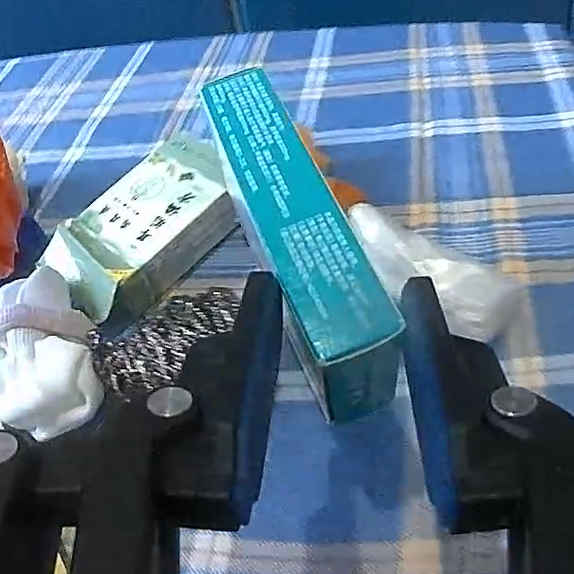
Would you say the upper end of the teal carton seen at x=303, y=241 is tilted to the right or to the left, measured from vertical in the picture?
to the left
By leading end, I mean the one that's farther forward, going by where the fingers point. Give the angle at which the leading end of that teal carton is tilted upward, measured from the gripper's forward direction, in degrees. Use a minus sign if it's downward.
34
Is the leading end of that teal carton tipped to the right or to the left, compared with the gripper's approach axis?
to the left
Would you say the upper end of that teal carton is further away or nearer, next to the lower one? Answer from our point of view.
further away
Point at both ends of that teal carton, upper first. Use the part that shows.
x=223, y=76 and x=387, y=404
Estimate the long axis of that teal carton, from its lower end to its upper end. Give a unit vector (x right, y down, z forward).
x=-0.37, y=-0.81, z=0.45
